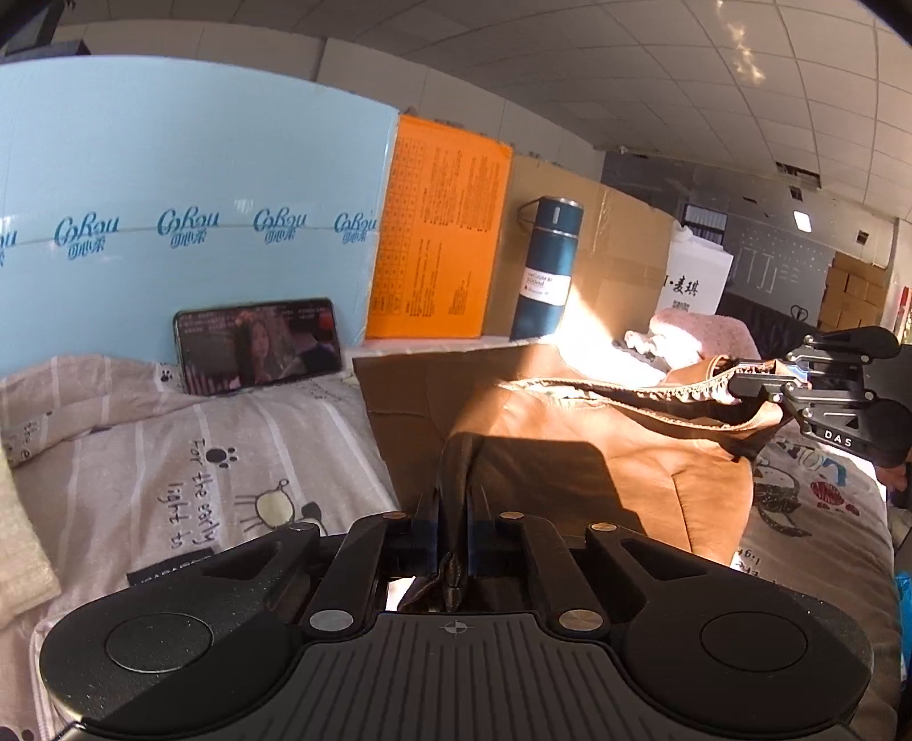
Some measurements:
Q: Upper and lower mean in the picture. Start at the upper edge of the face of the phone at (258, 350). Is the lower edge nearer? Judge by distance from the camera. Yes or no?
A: Yes.
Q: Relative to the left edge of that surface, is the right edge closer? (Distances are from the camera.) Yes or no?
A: No.
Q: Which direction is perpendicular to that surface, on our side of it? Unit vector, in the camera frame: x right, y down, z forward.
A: x=0.76, y=-0.11, z=-0.64
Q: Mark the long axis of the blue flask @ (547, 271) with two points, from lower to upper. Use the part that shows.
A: (530, 344) and (563, 198)
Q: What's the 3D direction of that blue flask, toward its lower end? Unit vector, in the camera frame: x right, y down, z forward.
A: x=-0.17, y=0.92, z=0.34
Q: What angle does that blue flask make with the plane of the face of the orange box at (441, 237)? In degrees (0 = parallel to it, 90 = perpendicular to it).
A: 2°.
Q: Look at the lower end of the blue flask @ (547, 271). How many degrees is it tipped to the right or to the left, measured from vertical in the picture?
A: Left by 12°.
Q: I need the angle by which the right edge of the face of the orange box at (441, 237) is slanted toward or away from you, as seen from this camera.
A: Away by 28°.
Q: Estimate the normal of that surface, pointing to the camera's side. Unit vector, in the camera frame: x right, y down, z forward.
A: x=0.50, y=0.35, z=-0.80
